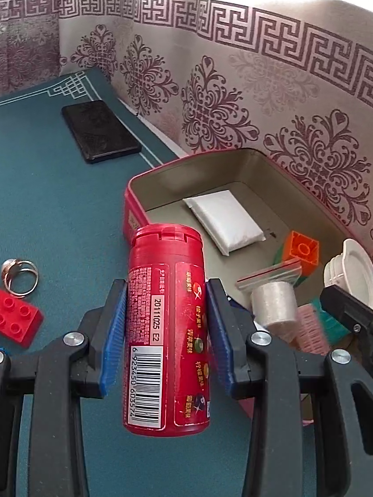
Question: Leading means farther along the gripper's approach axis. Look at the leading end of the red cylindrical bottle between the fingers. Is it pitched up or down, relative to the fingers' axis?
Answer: up

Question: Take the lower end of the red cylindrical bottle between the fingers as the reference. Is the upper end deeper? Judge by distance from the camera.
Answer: yes

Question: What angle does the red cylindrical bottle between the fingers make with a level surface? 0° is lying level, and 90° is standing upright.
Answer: 9 deg

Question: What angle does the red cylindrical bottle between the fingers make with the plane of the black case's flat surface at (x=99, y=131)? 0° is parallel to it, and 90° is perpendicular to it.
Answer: 8 deg

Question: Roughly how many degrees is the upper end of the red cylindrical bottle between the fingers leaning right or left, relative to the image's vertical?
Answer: 0 deg

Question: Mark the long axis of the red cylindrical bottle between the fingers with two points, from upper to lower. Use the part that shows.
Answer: (x=167, y=223) and (x=167, y=437)

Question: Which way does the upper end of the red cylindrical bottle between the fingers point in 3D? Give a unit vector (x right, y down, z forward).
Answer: [-0.03, -0.90, 0.44]

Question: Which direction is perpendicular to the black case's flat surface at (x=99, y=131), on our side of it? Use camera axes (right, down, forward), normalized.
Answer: [0.20, -0.55, -0.81]

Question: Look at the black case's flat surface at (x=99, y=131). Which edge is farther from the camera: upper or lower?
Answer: the upper edge

